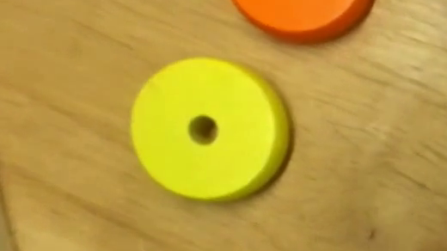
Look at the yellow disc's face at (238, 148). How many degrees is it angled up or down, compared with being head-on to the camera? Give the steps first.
Normal (right, down, forward): (-0.39, -0.06, -0.92)
Result: Up by 2°
